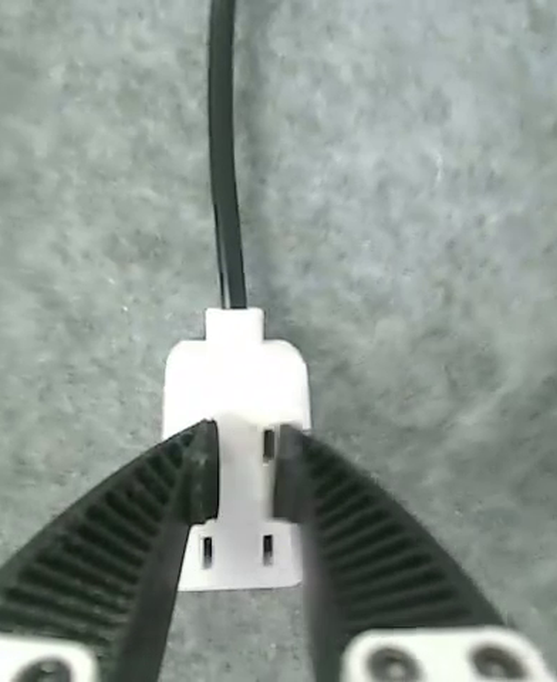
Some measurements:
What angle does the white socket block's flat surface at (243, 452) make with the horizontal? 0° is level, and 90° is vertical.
4 degrees
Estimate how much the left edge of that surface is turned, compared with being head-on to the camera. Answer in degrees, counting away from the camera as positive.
0
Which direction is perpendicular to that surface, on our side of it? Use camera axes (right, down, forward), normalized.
x=0.05, y=0.02, z=-1.00
